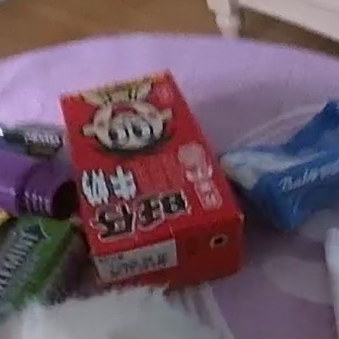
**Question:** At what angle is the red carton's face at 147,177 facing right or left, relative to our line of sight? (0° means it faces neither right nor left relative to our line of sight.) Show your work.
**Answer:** Normal (right, down, forward): (-0.06, -0.69, -0.72)
Result: left by 7°

